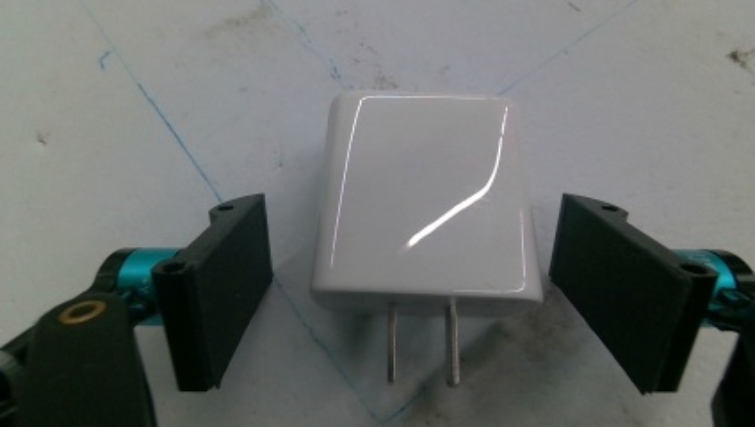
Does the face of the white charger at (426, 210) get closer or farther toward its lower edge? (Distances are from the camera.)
Closer.

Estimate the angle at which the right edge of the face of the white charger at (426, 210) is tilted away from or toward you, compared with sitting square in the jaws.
0 degrees.

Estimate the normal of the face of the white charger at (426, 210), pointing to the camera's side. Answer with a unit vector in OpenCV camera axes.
[0.00, -0.37, -0.93]

